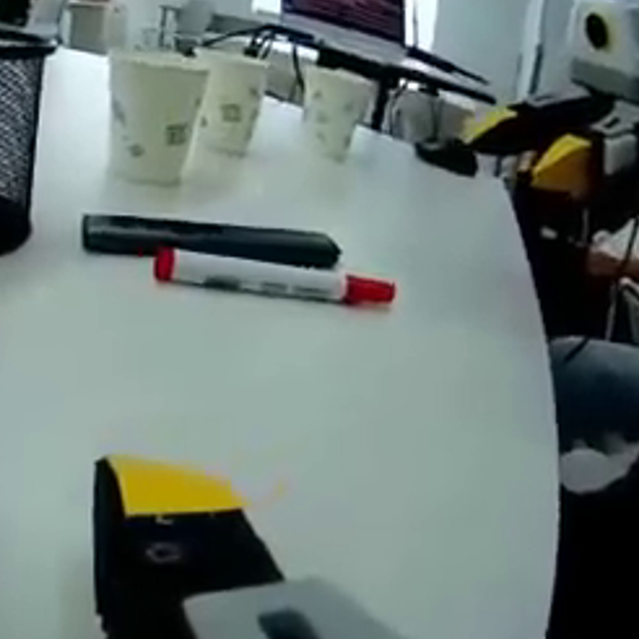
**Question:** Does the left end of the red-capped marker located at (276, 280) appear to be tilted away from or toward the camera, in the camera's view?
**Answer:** toward

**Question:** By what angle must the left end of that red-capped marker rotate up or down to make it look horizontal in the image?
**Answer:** turn it down by 7 degrees

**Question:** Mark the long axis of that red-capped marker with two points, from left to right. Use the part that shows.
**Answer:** (154, 264) and (395, 295)

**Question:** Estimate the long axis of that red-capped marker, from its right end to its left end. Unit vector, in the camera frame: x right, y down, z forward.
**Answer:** x=-0.89, y=-0.11, z=-0.43

